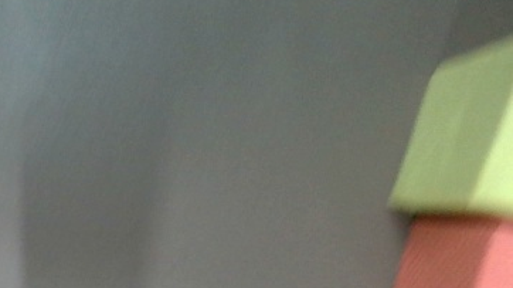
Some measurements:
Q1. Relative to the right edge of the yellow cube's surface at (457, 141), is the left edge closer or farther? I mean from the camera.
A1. farther

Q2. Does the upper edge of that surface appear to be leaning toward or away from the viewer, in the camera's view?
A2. away

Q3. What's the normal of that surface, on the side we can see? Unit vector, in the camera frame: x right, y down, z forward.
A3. x=-0.95, y=-0.16, z=-0.28

